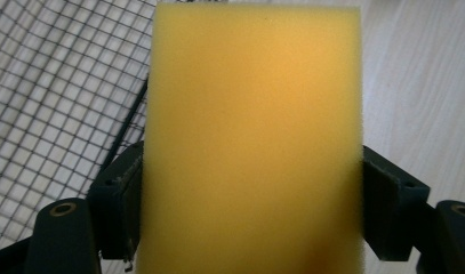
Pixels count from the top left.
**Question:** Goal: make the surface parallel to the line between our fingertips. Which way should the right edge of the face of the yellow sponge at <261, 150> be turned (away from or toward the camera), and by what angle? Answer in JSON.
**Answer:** {"turn": "toward", "degrees": 1}

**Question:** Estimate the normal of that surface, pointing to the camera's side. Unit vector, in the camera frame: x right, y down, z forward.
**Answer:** [0.06, -0.04, -1.00]

